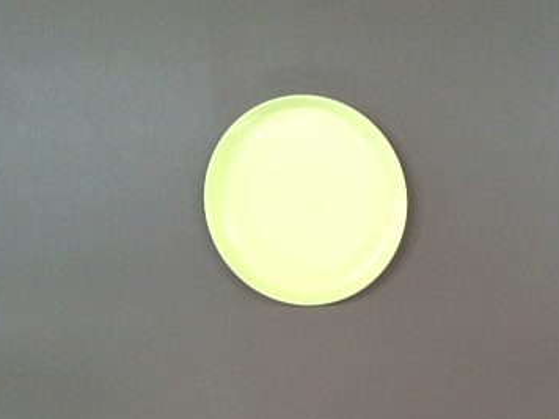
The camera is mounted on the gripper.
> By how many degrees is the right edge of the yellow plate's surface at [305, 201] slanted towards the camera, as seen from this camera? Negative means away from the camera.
8
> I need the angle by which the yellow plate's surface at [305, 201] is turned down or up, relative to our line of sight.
1° down.
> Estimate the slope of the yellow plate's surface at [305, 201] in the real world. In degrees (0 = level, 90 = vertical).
1°.
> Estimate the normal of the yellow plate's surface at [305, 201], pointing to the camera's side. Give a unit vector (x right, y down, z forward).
[-0.18, 0.03, -0.98]
